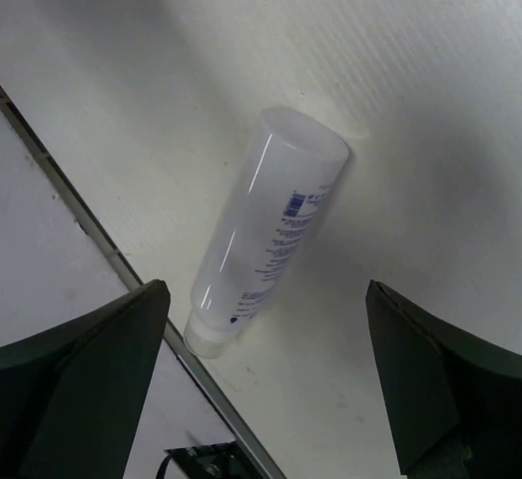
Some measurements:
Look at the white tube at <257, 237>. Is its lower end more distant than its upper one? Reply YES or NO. YES
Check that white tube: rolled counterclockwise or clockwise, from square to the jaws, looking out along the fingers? clockwise
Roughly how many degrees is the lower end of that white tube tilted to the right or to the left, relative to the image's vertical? to the left by 26°
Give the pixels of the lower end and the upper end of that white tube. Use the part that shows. <199, 356> and <315, 120>
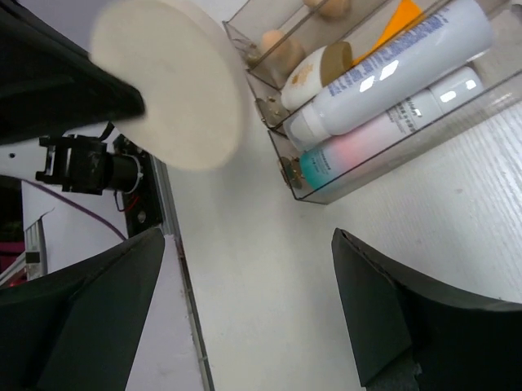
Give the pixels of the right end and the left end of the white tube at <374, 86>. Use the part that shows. <485, 15> and <289, 139>
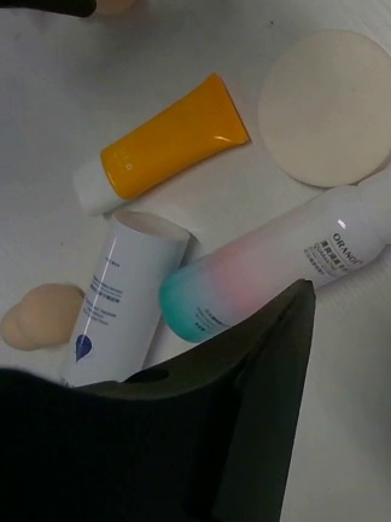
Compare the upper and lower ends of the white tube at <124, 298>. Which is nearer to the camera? the upper end
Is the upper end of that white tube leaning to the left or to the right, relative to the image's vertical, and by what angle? to the right by 19°
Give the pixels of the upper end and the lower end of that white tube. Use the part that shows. <153, 215> and <94, 390>
